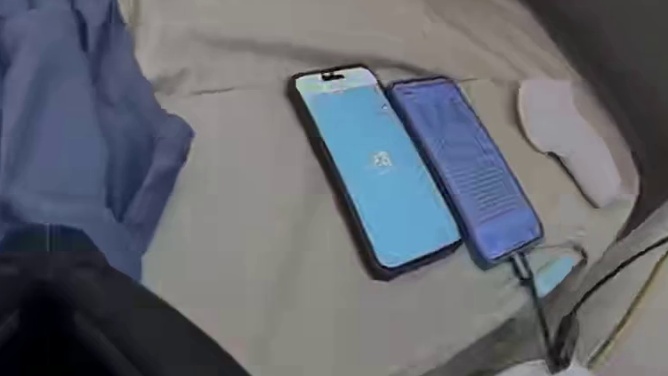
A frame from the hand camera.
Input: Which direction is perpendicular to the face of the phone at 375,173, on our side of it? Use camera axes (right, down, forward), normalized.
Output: (0.40, -0.50, -0.76)
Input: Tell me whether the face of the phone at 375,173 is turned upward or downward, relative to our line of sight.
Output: Up
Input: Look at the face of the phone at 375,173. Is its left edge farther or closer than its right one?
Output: Closer
